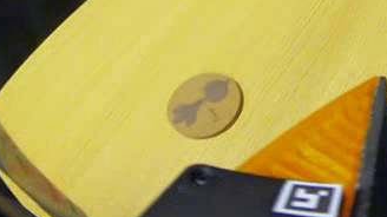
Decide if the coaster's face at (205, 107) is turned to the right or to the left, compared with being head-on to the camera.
to the left

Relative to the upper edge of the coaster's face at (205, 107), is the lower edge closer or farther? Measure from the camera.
closer

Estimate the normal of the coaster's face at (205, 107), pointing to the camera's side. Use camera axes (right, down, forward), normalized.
[-0.55, -0.47, -0.69]

